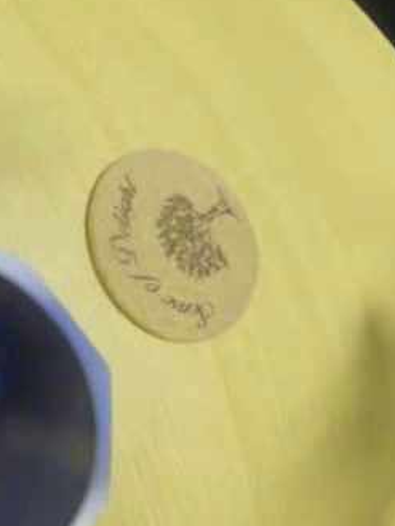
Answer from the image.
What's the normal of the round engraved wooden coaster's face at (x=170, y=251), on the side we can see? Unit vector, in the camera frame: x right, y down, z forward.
x=0.61, y=-0.19, z=-0.77
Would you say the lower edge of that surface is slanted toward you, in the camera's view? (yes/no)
Yes.
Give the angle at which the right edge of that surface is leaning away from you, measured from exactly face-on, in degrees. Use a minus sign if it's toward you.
35
